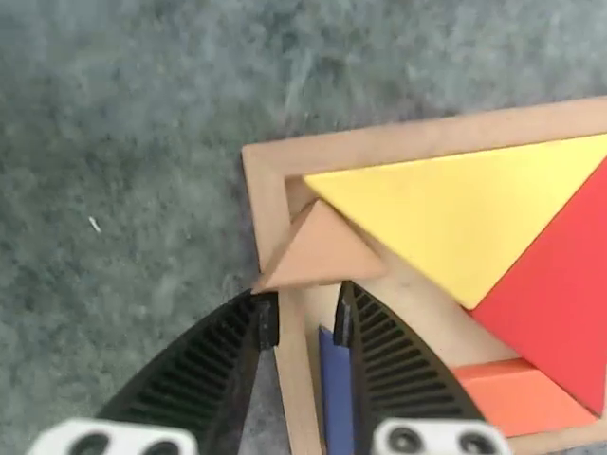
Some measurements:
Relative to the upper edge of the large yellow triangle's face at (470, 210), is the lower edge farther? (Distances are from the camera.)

yes

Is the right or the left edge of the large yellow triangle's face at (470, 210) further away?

right

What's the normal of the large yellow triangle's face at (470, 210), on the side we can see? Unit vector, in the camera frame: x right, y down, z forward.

x=0.09, y=0.24, z=-0.97

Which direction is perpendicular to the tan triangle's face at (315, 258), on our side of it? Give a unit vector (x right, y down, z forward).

x=0.22, y=-0.16, z=-0.96

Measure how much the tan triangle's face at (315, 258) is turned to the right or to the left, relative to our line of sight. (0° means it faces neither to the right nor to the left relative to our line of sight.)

14° right

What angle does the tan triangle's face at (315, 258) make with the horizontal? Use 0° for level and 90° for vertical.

24°

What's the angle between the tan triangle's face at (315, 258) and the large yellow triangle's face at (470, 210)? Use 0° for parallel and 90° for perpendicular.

24°

